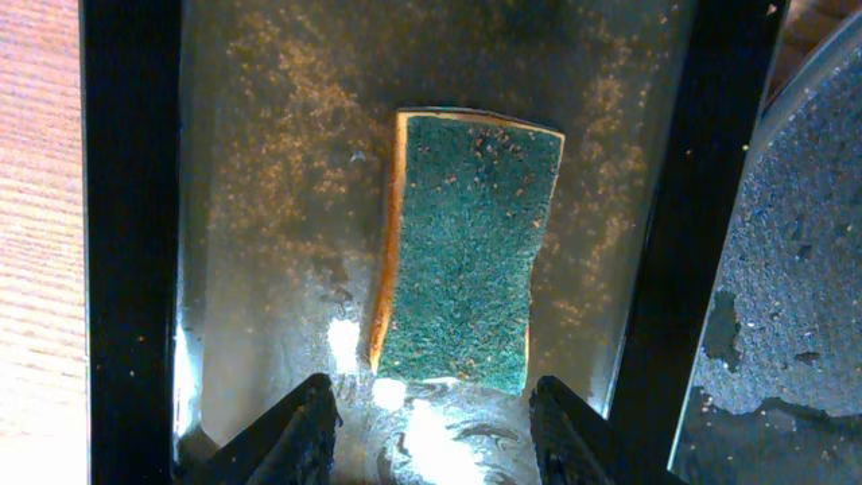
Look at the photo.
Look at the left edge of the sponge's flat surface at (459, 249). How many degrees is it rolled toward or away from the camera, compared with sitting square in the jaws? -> 2° toward
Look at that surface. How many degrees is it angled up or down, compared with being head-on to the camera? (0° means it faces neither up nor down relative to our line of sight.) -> 12° down
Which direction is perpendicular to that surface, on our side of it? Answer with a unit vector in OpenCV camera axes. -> x=0.03, y=0.19, z=-0.98
